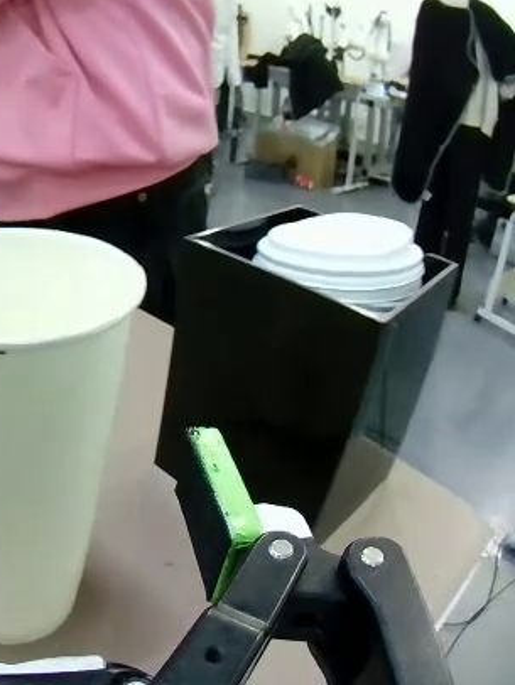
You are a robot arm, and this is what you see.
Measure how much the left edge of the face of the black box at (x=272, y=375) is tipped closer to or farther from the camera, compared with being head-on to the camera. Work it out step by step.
Normal (right, down, forward): (-0.56, 0.30, -0.77)
Result: 35° farther
